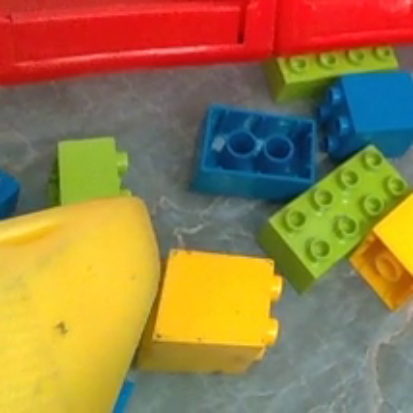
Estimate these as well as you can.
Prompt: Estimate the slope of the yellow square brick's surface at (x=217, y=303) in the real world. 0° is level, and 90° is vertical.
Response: 1 degree

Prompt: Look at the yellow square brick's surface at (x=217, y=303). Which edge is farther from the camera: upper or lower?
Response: Upper

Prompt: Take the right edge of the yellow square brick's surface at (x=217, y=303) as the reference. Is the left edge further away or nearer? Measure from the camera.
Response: Nearer

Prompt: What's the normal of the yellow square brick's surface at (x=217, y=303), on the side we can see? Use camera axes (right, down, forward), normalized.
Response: (0.20, -0.40, -0.89)

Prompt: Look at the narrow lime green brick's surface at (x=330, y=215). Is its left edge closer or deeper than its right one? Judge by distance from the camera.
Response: Closer

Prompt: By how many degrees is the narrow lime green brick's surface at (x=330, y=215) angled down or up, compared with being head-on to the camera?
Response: 24 degrees up

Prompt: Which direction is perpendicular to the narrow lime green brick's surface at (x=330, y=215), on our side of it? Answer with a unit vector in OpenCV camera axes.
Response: (0.23, -0.38, -0.89)

